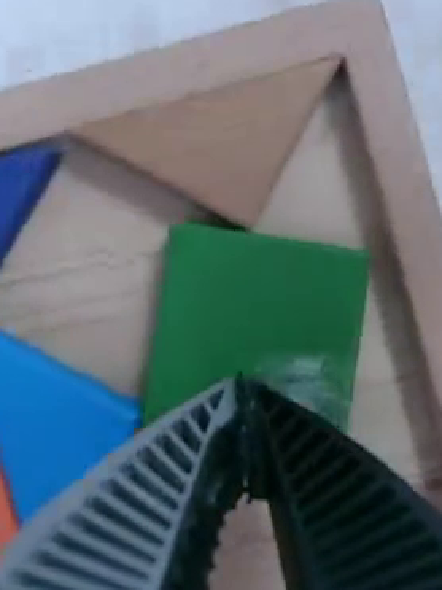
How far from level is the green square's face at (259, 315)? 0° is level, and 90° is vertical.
1°
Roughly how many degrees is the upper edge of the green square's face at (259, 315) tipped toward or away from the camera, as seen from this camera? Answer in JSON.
{"direction": "toward", "degrees": 7}
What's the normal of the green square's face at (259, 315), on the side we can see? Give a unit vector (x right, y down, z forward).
(-0.04, 0.09, -0.99)
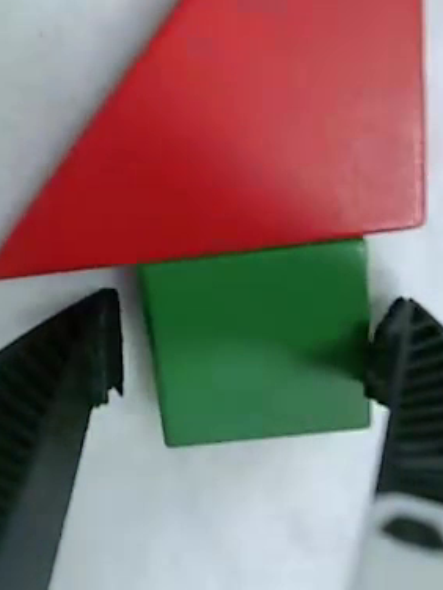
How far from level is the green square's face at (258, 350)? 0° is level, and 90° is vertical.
2°
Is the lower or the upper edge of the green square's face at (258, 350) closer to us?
the upper edge
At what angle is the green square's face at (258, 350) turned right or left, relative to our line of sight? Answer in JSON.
{"direction": "right", "degrees": 9}
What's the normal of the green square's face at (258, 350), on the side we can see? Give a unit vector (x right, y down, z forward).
(0.10, 0.46, -0.88)
